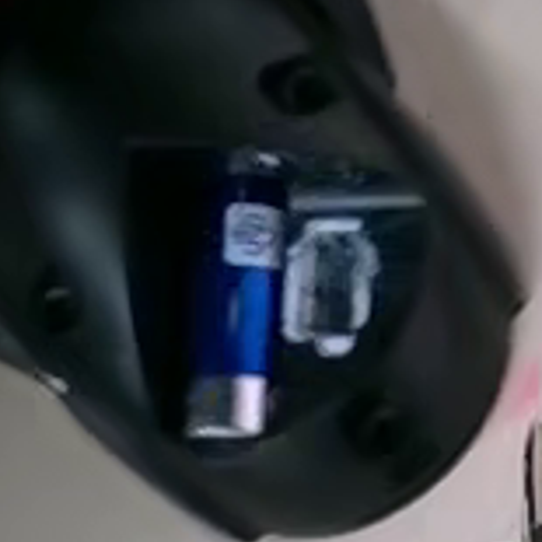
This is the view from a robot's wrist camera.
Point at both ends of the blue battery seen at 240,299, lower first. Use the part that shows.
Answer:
219,443 and 262,152
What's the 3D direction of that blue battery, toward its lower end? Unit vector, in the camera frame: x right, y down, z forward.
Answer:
(-0.16, 0.99, -0.04)
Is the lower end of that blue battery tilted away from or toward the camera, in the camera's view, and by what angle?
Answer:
1° toward
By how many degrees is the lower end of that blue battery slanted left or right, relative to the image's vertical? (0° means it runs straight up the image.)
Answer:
8° left
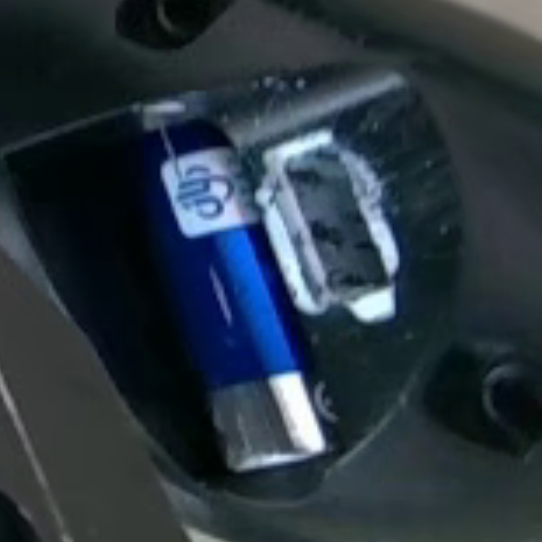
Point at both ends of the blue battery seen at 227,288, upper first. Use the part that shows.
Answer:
185,120 and 273,468
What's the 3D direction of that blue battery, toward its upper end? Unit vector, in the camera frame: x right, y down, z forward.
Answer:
(-0.18, -0.98, -0.01)
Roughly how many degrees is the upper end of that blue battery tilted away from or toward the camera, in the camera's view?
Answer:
1° toward
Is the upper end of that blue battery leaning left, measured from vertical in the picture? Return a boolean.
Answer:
True
